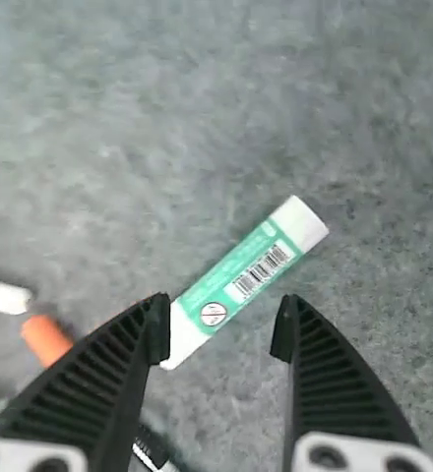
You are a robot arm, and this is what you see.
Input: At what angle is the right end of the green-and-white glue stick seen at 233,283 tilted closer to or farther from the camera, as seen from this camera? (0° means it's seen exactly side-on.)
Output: closer by 8 degrees
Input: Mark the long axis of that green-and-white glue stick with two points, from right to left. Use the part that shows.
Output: 310,209 and 155,359
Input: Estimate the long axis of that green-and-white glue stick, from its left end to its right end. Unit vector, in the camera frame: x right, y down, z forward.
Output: (0.71, -0.70, -0.08)
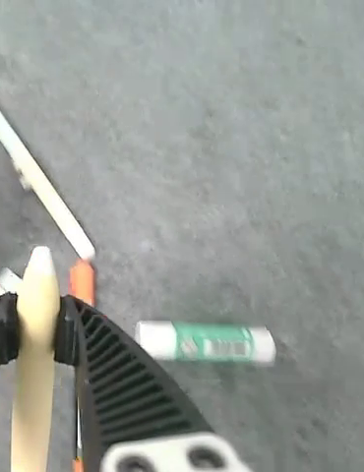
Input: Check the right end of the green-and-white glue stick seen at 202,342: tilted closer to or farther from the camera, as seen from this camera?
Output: farther
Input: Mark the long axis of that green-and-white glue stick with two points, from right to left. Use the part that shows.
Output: 275,346 and 135,339
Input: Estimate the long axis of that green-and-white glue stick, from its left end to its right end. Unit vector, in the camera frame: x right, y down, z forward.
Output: (0.97, 0.05, 0.24)
